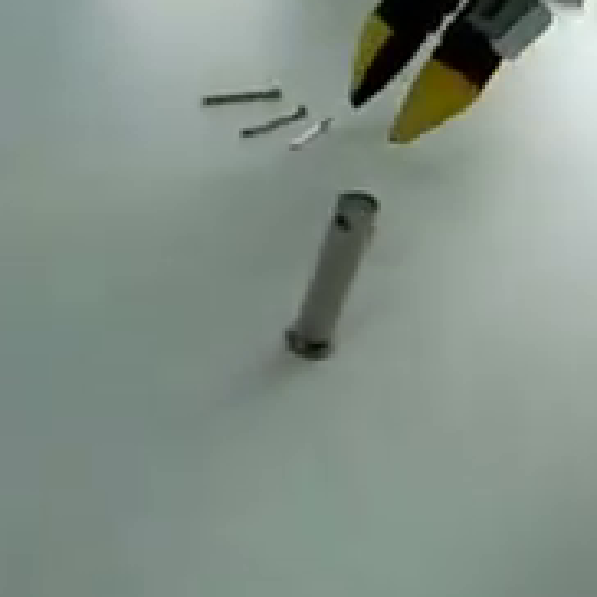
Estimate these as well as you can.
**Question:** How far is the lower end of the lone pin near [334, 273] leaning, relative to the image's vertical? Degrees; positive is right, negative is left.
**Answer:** -20

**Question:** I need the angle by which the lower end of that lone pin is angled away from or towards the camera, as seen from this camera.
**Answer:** 39 deg away from the camera.

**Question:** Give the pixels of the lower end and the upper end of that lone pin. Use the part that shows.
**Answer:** [303, 356] and [364, 190]

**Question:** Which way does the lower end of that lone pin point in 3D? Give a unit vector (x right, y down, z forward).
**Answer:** x=-0.24, y=0.72, z=0.65

